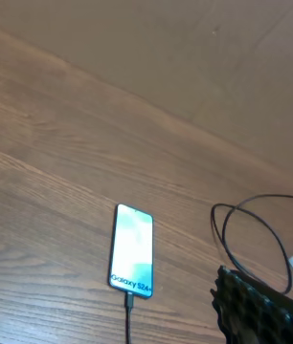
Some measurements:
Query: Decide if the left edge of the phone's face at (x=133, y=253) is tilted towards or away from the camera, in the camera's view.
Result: Towards.
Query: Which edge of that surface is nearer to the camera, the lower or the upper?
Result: Lower.
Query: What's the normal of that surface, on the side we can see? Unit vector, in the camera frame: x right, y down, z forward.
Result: [0.51, -0.57, -0.64]
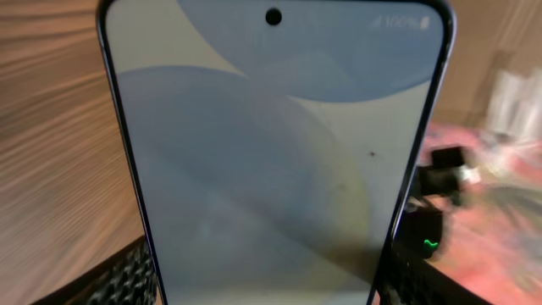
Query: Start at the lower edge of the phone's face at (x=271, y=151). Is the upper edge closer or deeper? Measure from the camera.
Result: Closer.
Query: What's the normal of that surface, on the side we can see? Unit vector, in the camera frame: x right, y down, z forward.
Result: [-0.02, 0.42, -0.91]
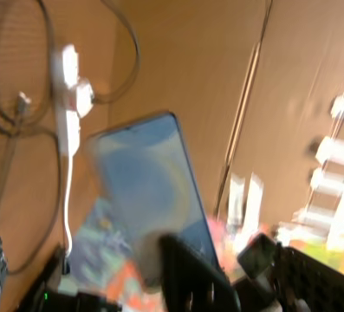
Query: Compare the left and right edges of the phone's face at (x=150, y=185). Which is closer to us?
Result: Left.
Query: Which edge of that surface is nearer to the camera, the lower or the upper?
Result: Upper.
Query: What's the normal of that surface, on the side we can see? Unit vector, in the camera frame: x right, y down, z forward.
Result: [0.22, 0.16, -0.96]
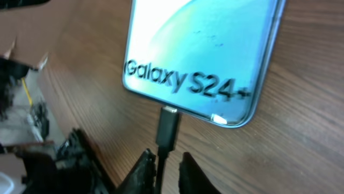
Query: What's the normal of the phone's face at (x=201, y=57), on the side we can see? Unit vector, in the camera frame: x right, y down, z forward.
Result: [-0.56, 0.01, -0.83]
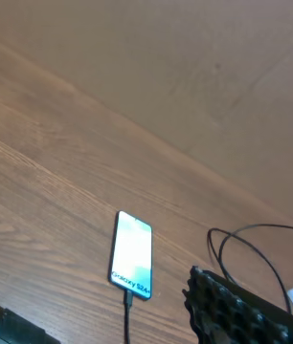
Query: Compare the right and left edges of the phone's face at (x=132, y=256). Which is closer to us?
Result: Left.
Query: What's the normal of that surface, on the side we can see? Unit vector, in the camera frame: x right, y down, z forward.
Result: [0.58, -0.64, -0.51]
